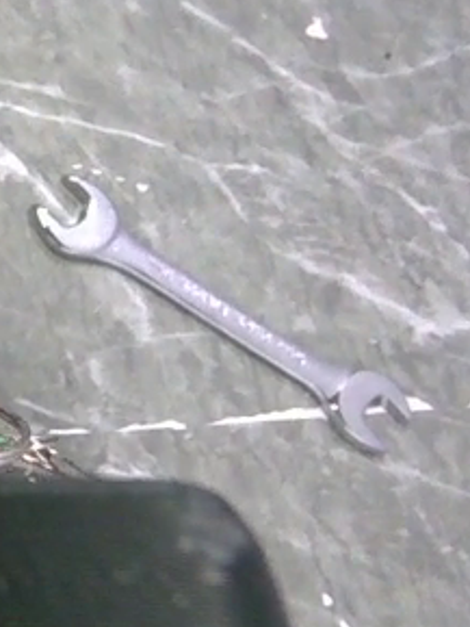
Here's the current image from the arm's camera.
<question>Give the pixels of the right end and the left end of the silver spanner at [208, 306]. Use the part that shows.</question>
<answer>[401, 431] and [42, 199]</answer>
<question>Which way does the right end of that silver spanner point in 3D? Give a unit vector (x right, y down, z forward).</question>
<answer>[0.76, 0.53, 0.37]</answer>
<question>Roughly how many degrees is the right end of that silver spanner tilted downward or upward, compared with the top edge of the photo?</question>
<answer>Down by 33 degrees</answer>
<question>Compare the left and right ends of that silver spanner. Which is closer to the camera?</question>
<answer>Left</answer>
